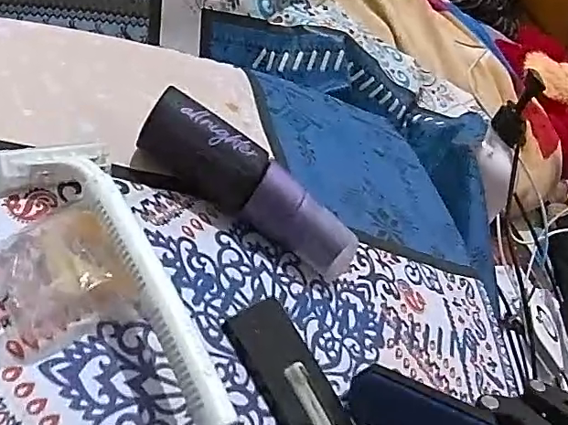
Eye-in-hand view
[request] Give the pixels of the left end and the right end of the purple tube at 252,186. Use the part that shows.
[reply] 151,112 and 347,267
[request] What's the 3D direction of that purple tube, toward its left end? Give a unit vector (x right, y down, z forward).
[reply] (-0.78, -0.58, -0.26)
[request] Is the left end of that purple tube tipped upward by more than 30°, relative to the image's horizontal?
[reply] yes
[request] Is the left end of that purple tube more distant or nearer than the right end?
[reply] nearer
